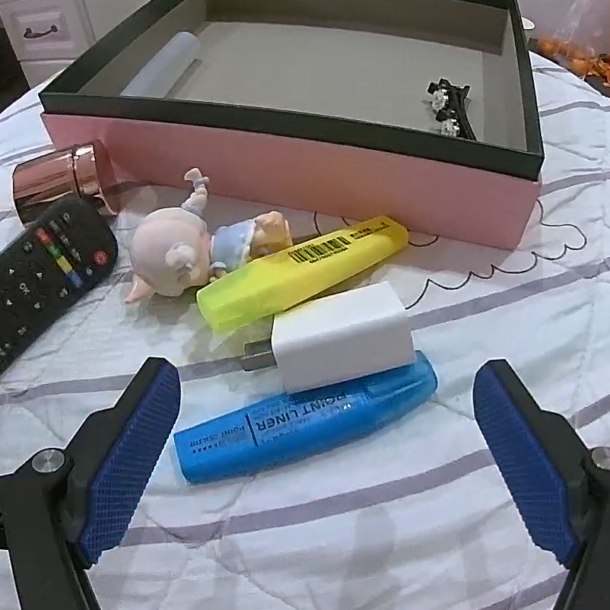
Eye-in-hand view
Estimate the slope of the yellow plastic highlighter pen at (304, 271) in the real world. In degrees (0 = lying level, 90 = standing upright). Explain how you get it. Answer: Ends: right (405, 226); left (201, 316)
Axis, left to right (right, down, forward): x=0.84, y=-0.40, z=0.37
Up: x=-0.05, y=-0.54, z=-0.84
Result: 8 degrees
